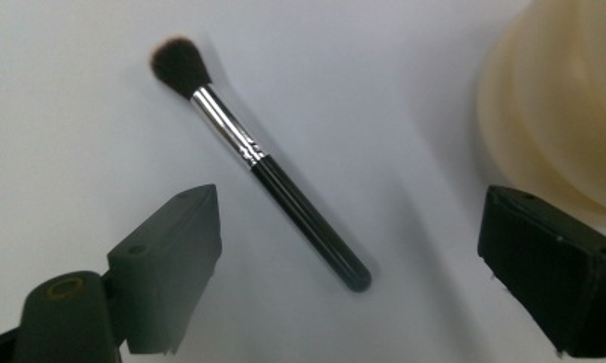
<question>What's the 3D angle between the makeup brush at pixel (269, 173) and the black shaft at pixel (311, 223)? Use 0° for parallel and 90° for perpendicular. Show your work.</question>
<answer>Ends: upper (160, 46); lower (366, 287)
Axis, lower to upper (right, down, forward): (-0.65, -0.75, 0.16)
Other ends: upper (259, 161); lower (366, 288)
Other axis, lower to upper: (-0.64, -0.76, 0.14)
Result: 1°</answer>
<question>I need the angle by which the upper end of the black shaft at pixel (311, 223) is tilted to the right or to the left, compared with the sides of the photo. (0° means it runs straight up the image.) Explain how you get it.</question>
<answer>Ends: upper (259, 161); lower (366, 288)
Result: to the left by 40°</answer>
